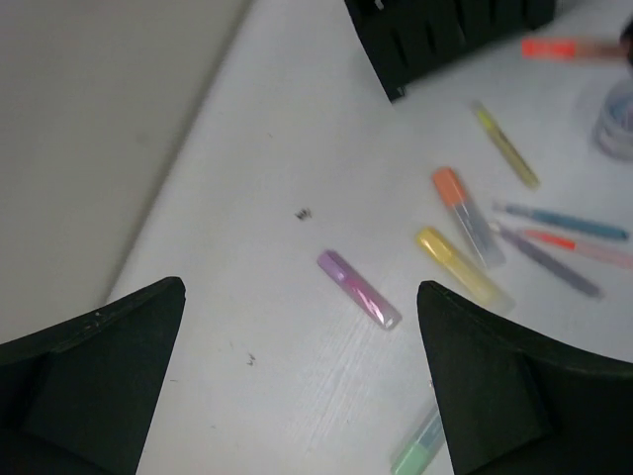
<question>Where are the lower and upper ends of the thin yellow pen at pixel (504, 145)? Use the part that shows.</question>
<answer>(535, 188) and (473, 102)</answer>
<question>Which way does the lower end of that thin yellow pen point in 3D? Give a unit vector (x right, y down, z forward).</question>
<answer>x=0.36, y=0.85, z=-0.39</answer>
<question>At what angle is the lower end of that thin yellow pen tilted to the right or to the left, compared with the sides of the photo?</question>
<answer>36 deg to the right.</answer>
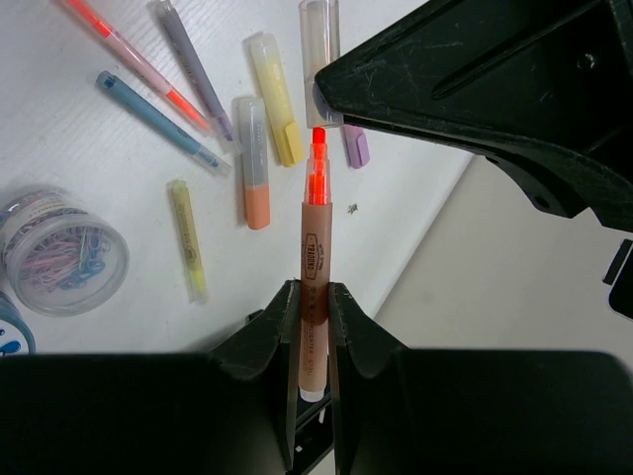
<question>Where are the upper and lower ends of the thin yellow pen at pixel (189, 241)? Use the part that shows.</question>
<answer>(178, 180) and (201, 302)</answer>
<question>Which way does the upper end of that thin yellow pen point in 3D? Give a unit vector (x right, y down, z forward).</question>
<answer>x=0.02, y=-0.83, z=-0.56</answer>
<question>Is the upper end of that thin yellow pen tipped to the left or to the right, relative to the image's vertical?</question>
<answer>To the left.</answer>
